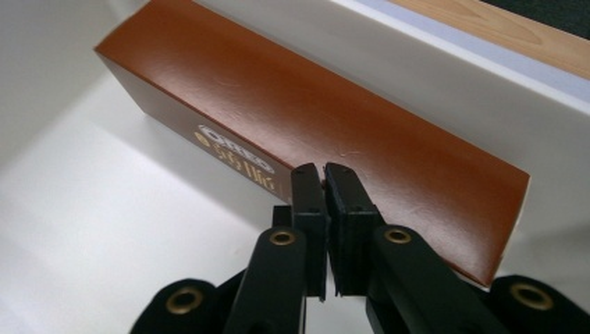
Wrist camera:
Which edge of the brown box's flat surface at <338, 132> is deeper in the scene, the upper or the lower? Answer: The upper edge
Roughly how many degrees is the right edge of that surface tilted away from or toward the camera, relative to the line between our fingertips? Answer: Toward the camera by 1 degree
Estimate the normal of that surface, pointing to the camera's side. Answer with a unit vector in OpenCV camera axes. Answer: x=0.00, y=-0.37, z=-0.93
